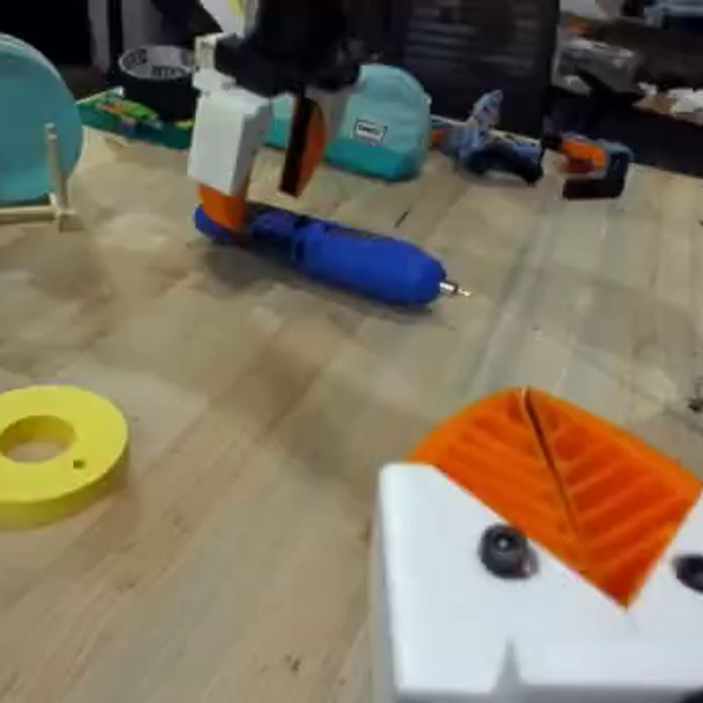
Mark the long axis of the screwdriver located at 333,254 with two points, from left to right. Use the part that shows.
196,209 and 466,296
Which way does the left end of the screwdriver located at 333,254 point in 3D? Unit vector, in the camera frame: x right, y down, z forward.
[-0.89, -0.33, 0.33]
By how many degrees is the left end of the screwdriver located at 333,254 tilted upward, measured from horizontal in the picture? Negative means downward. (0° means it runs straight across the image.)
18
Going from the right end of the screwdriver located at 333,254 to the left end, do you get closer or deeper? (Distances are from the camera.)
deeper
